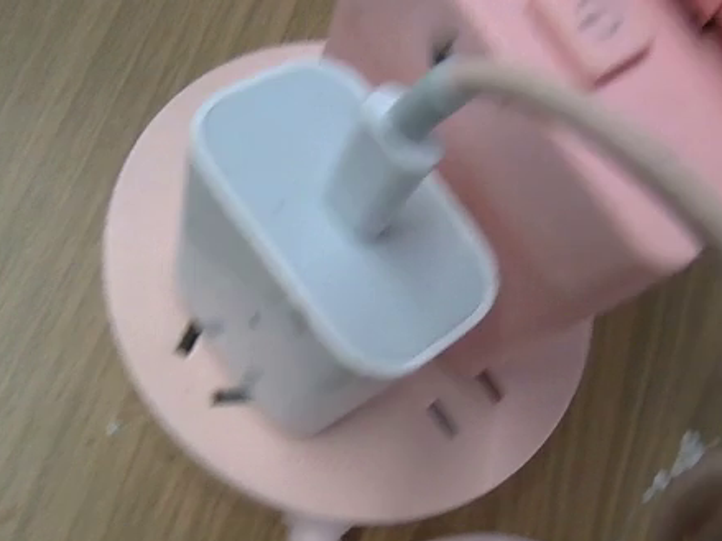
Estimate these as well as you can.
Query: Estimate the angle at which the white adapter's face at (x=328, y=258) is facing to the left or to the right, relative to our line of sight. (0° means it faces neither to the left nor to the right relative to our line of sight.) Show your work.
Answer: Normal (right, down, forward): [0.24, -0.35, -0.90]
Result: 12 degrees right
